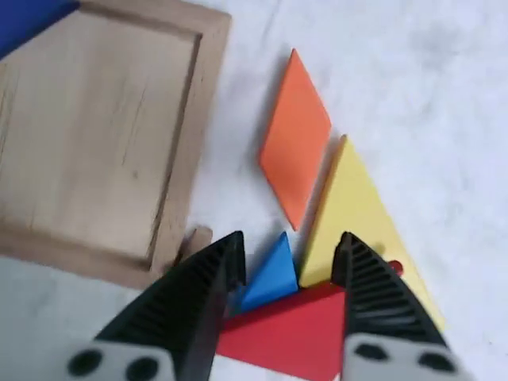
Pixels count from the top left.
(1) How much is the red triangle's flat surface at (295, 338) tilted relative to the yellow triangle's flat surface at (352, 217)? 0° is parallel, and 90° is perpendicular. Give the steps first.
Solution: Normal (right, down, forward): x=0.04, y=0.35, z=-0.93
Other normal: x=0.02, y=0.07, z=-1.00
Result: 17°
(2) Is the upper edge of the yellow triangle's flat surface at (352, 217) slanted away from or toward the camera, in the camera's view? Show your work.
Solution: Normal (right, down, forward): x=0.02, y=0.07, z=-1.00
Result: Toward the camera
